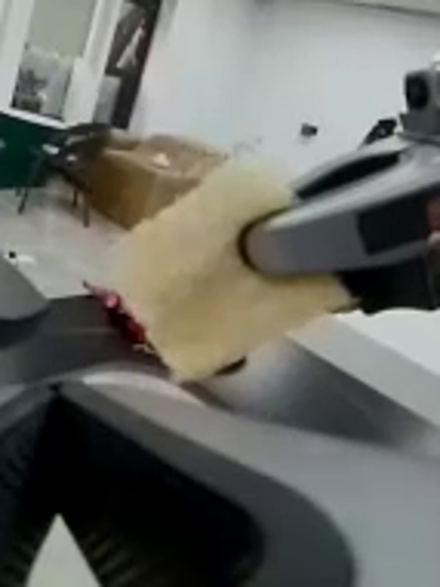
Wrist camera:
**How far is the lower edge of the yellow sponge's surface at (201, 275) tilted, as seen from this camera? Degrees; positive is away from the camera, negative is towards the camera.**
5

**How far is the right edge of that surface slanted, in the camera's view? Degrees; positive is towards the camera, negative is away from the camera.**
-9

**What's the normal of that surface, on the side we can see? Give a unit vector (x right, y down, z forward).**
[0.19, 0.12, -0.97]

